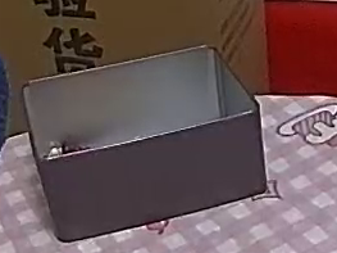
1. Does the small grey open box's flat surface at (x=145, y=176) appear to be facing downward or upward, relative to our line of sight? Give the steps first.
Normal (right, down, forward): x=0.27, y=0.52, z=-0.81
Result: Down
